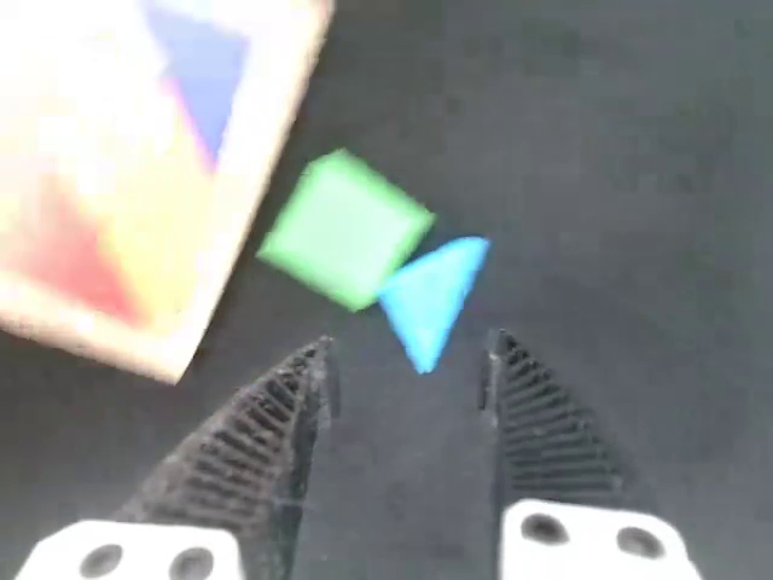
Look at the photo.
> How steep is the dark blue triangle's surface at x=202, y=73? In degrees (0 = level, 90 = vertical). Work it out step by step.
Normal (right, down, forward): (0.15, 0.19, -0.97)
Up: (0.13, 0.25, -0.96)
Result: 4°
